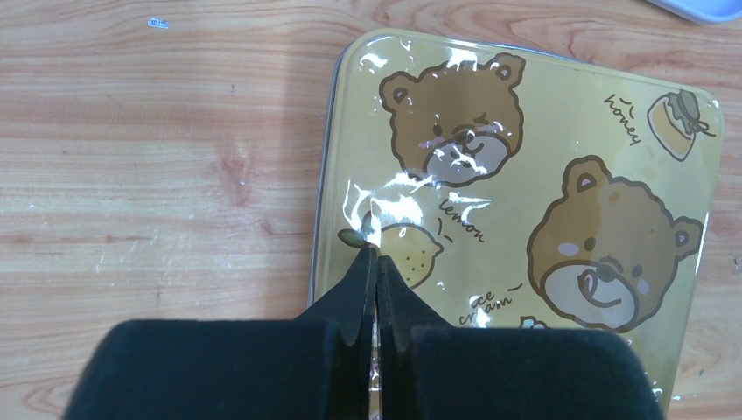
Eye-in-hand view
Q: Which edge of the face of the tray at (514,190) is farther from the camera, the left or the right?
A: right
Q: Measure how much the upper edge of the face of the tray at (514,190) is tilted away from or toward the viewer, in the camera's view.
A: 2 degrees toward
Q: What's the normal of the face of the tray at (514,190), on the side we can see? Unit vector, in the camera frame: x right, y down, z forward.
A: x=0.14, y=0.08, z=-0.99
